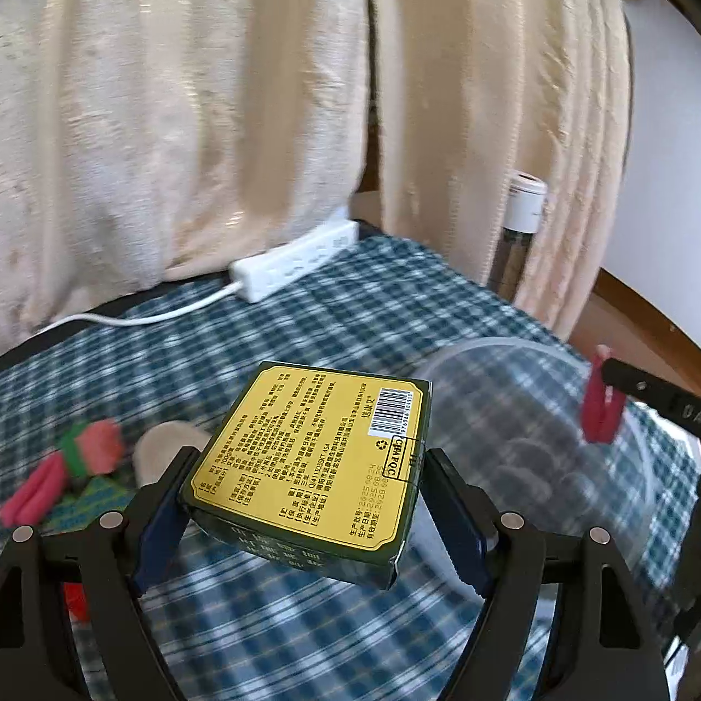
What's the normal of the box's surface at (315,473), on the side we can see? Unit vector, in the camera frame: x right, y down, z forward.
[-0.07, -0.78, -0.63]
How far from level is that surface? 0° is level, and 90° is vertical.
7°.
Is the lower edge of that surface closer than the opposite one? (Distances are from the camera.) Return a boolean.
True
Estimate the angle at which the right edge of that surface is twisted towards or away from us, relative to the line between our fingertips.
9° towards.
